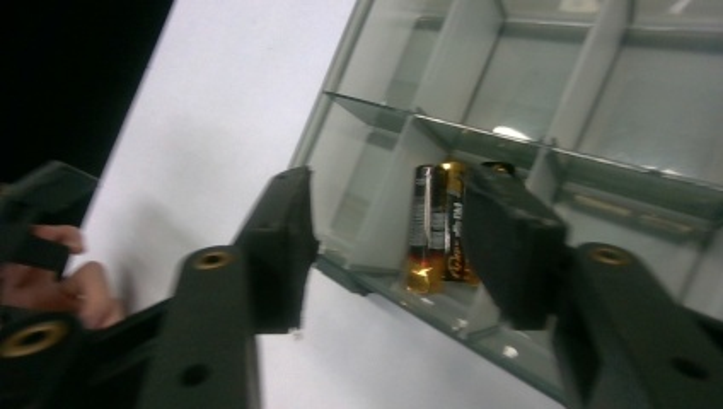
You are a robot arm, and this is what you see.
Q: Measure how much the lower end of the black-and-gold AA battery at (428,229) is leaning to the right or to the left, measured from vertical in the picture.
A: to the left by 2 degrees
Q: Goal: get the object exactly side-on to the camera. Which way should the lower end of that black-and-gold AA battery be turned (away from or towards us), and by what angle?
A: turn it away from us by 2 degrees
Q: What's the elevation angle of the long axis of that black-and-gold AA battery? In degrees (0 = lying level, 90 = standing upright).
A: 6 degrees
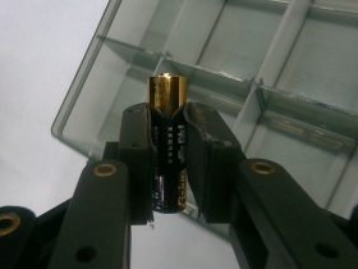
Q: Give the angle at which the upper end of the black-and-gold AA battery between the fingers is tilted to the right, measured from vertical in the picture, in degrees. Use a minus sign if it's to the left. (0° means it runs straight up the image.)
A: -3
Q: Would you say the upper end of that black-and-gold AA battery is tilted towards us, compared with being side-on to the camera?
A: yes
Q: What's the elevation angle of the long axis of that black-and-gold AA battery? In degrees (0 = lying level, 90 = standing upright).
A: 20 degrees
